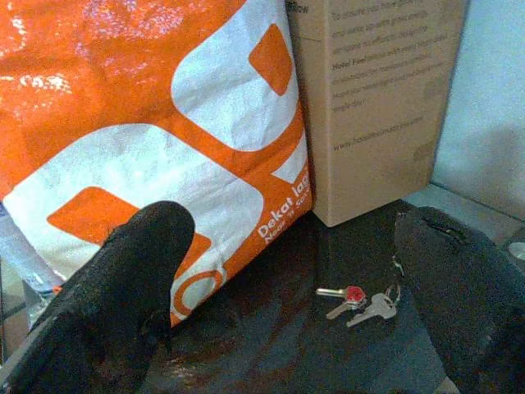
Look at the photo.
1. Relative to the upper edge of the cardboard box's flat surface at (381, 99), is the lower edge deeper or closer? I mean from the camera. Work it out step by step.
Normal (right, down, forward): (0.39, 0.54, -0.75)
Result: Deeper.
